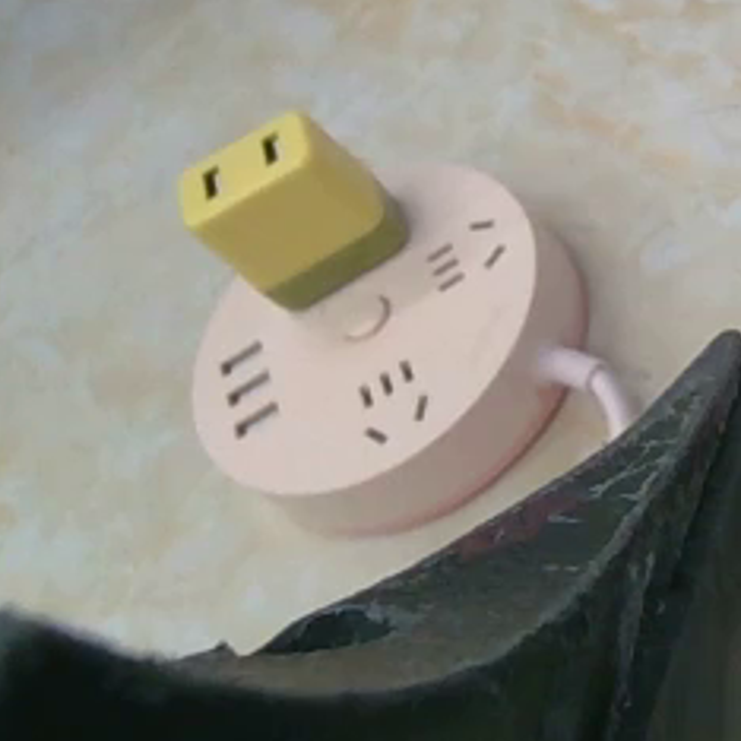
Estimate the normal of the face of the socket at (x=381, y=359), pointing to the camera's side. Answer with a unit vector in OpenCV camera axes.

[-0.55, -0.46, -0.70]

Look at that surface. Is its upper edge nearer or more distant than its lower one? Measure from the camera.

more distant

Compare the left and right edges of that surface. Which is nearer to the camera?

the right edge

